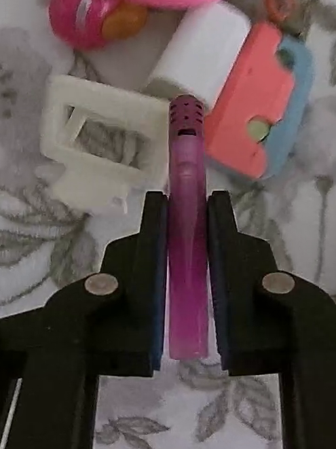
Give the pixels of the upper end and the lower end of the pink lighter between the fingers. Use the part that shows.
(187, 95) and (185, 359)
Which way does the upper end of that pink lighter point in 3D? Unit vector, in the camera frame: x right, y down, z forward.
(0.02, -0.99, 0.15)
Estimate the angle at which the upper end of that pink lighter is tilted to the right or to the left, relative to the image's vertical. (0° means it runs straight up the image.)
0°
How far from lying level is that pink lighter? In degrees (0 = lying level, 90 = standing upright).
11°
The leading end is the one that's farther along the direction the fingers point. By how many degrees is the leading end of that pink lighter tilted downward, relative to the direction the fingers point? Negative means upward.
-48
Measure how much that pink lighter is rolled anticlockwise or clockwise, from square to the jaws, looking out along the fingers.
1° clockwise
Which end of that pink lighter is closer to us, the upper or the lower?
lower
